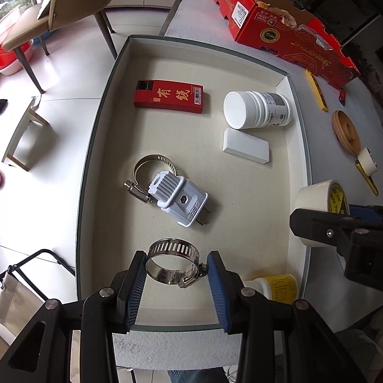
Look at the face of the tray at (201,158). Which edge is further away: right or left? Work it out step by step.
Normal (right, down, forward): [0.23, -0.17, -0.96]
Result: the right edge
